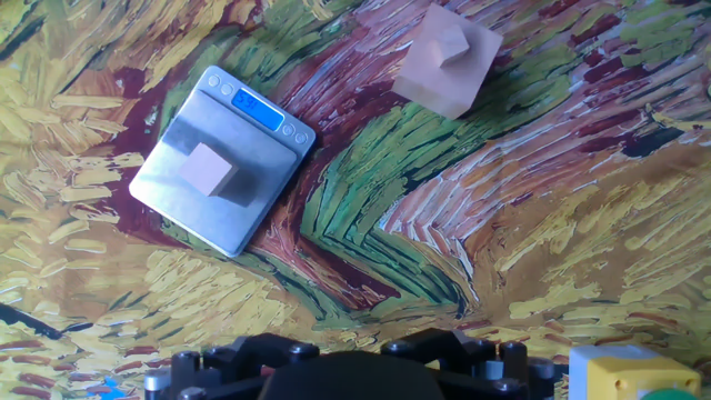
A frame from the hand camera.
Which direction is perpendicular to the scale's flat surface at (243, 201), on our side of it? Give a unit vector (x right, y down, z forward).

(0.02, 0.00, -1.00)

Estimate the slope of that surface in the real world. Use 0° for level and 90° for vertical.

1°

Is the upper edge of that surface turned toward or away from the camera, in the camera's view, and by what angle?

0°

